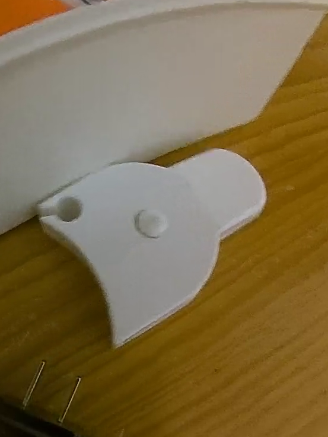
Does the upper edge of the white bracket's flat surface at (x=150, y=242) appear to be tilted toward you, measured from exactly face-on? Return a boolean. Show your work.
Normal (right, down, forward): (0.18, -0.40, -0.90)
Result: false
